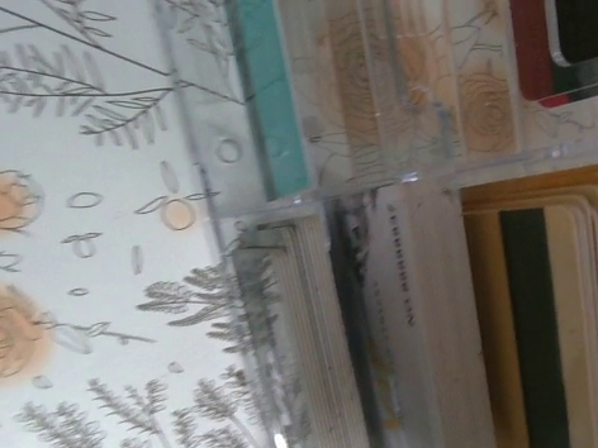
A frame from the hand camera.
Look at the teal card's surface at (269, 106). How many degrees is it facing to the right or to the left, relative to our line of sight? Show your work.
Normal (right, down, forward): x=0.05, y=0.00, z=-1.00
Result: 0 degrees

